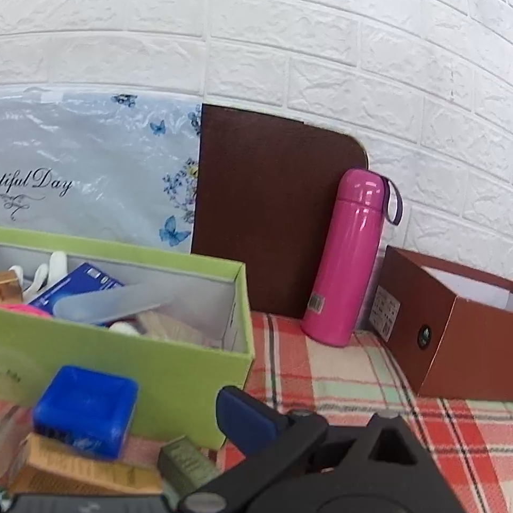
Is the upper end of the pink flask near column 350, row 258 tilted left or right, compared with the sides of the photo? Right
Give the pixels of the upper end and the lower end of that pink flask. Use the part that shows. column 371, row 172 and column 321, row 342
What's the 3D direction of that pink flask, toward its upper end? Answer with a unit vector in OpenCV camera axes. [0.30, -0.95, -0.07]
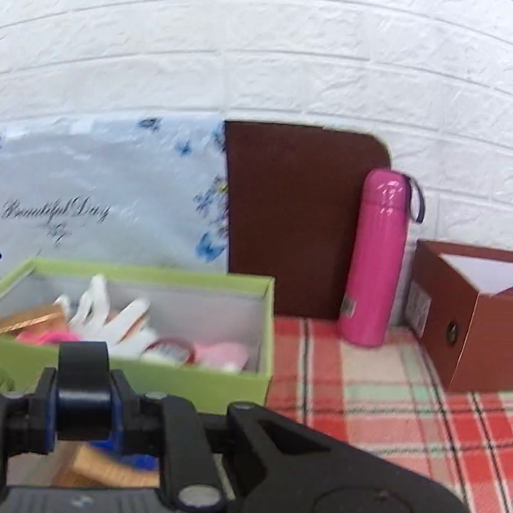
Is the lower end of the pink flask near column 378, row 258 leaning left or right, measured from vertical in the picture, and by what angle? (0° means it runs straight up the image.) 10 deg left
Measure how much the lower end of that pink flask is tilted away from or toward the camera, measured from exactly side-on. 5 deg away from the camera
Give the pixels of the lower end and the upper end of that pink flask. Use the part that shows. column 358, row 345 and column 389, row 169
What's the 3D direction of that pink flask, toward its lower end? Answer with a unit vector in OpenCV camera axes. [-0.16, 0.98, 0.13]
